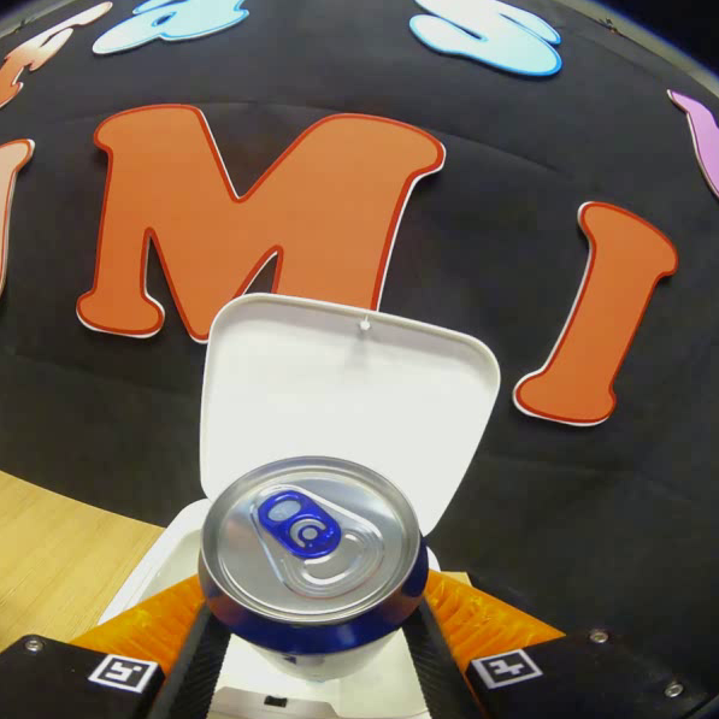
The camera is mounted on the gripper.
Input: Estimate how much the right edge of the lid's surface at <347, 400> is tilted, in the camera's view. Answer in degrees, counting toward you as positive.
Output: 2
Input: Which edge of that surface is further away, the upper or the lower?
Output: The lower edge.
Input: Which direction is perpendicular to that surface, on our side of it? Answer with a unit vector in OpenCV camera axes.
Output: x=0.00, y=0.25, z=-0.97
